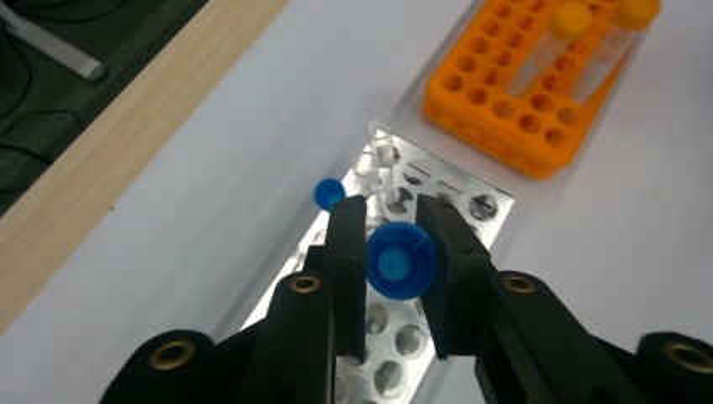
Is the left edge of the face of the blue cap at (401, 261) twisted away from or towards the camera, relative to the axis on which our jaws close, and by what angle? Away from the camera by 6 degrees.
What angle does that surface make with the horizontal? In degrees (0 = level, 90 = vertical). 17 degrees.
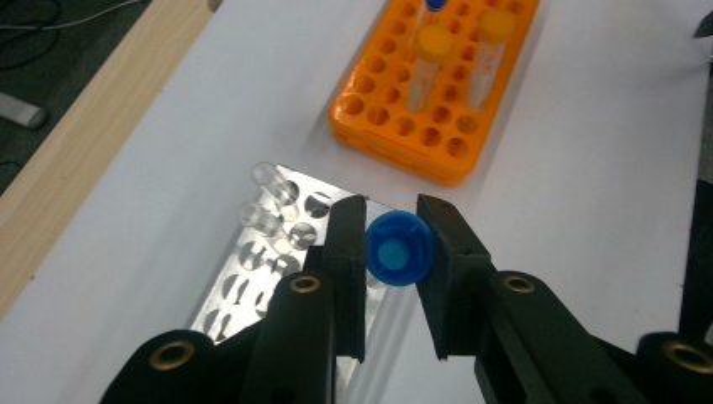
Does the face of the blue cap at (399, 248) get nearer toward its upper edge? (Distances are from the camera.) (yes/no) Yes.
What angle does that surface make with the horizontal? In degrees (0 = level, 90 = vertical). 26 degrees.
